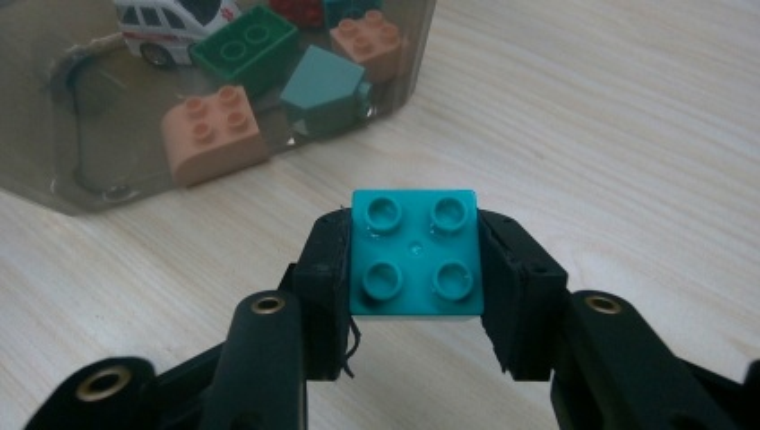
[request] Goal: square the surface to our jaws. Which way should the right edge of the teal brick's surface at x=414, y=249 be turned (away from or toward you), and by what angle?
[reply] turn it 2° away from me
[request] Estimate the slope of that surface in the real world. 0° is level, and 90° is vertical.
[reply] 4°
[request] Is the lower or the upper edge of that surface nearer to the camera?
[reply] lower
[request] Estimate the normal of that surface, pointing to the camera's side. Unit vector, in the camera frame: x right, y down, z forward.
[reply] (-0.03, -0.37, -0.93)
